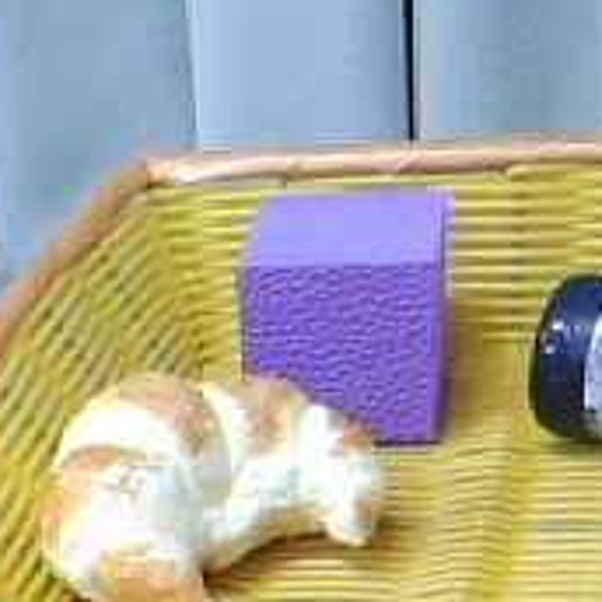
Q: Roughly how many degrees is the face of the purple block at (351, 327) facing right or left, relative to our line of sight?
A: 2 degrees left
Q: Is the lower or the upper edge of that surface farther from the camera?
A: Lower
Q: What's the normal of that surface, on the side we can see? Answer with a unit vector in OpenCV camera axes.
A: (-0.06, 0.40, -0.91)
